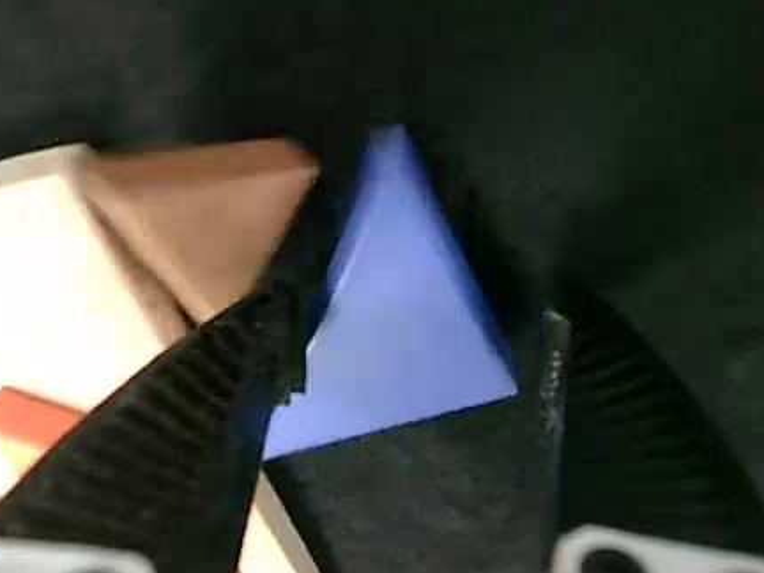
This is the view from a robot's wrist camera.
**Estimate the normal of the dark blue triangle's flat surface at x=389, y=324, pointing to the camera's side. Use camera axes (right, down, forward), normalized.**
x=-0.01, y=0.62, z=-0.79

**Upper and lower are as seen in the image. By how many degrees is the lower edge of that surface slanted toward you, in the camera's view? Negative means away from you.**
-41

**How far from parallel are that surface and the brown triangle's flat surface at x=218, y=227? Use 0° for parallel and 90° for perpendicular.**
20°

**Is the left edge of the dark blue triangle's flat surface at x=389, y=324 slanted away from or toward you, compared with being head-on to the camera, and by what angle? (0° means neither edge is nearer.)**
0°

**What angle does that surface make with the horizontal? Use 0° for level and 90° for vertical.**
2°

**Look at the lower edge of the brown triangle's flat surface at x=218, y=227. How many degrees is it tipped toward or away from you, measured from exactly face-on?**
away by 41°

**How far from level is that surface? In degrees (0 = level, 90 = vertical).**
19°

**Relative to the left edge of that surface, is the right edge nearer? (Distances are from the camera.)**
no

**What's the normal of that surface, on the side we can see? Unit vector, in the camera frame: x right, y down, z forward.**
x=0.31, y=0.70, z=-0.64

